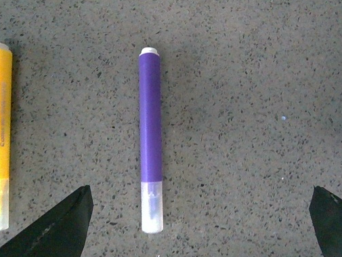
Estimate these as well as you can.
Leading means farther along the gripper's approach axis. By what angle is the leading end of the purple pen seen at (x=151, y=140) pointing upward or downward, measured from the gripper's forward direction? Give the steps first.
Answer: Ends: upper (x=148, y=47); lower (x=153, y=233)
Axis, lower to upper (right, down, forward): x=-0.03, y=-0.99, z=0.14
Fingers: x=0.01, y=-0.46, z=0.89
Result: 55° upward
